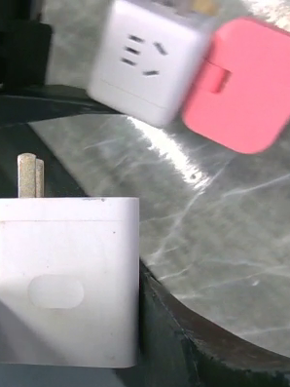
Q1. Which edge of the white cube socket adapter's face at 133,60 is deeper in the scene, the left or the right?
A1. left

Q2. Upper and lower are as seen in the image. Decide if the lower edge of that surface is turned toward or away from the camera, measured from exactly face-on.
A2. away

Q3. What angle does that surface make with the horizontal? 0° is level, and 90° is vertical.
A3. 25°

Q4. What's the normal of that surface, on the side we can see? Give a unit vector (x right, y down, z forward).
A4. [-0.27, 0.48, -0.84]

